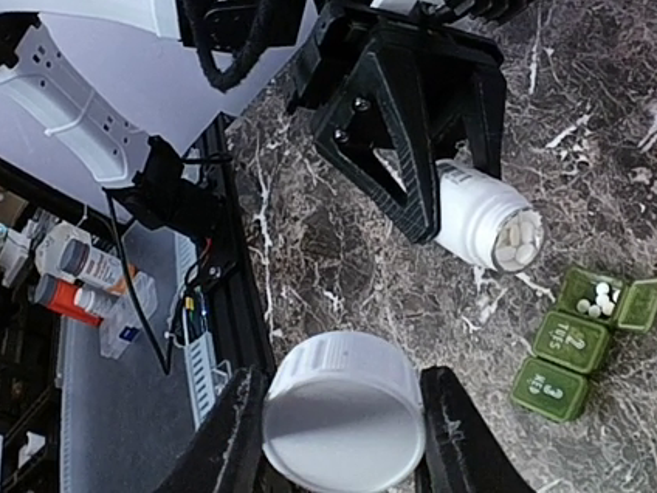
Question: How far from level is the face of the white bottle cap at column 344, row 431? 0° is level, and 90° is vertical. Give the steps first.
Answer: Normal (right, down, forward): [-0.14, 0.38, -0.91]
Up: [-0.68, -0.36, -0.64]
Result: 57°

